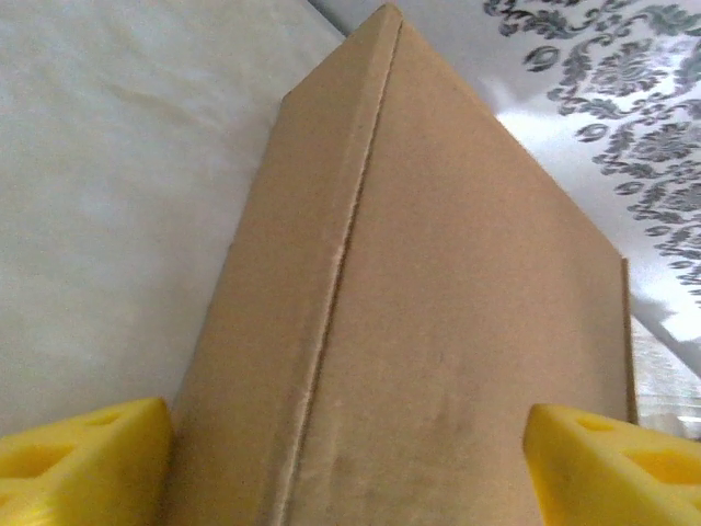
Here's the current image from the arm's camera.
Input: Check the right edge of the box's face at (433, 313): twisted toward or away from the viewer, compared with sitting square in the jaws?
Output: Away.
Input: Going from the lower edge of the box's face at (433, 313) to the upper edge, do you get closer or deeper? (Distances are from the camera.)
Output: Deeper.
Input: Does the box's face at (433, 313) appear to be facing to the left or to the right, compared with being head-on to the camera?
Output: Right.
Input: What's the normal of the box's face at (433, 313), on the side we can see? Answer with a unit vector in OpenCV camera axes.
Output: x=0.64, y=-0.18, z=-0.74
